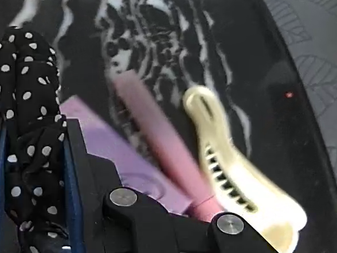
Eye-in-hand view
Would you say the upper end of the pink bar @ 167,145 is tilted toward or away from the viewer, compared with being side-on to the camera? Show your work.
Ends: upper 119,71; lower 211,218
Axis, lower to upper (right, down, forward): x=-0.53, y=-0.78, z=0.35
Result: Away
